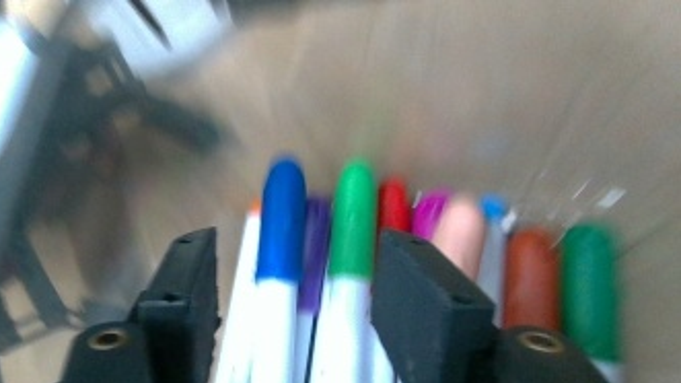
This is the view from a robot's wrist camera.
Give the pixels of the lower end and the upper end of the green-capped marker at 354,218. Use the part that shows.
349,276 and 359,159
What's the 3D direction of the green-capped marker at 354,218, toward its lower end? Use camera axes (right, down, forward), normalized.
[-0.08, 0.92, -0.38]
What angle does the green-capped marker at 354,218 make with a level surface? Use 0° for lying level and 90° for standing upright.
2°
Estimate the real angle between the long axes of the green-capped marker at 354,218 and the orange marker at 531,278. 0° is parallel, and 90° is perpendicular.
2°
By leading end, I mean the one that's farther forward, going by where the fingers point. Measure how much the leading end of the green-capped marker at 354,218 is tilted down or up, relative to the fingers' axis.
58° up
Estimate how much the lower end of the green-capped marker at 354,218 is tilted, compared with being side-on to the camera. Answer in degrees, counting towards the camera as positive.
19
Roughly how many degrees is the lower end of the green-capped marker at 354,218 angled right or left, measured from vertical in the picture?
5° left
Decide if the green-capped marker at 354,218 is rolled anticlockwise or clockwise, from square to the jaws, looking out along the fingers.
clockwise
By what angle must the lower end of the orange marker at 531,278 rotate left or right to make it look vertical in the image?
0°
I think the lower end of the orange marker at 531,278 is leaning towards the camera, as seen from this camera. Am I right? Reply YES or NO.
YES
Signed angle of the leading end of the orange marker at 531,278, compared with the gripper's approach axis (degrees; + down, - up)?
-57
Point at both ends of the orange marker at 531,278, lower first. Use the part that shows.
531,328 and 531,229
